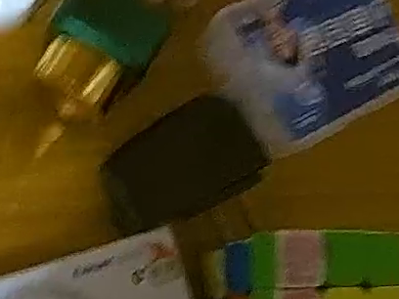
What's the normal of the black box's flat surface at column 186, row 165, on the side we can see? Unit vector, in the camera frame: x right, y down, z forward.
[0.29, -0.25, -0.92]
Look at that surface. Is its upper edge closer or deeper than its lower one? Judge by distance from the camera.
deeper
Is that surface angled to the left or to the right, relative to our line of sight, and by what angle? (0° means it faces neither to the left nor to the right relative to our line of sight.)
16° to the right
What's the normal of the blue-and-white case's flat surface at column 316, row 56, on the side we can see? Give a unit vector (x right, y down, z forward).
[0.37, -0.20, -0.91]
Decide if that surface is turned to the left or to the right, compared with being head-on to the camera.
to the right
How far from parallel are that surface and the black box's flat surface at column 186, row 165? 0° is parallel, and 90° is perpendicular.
6°
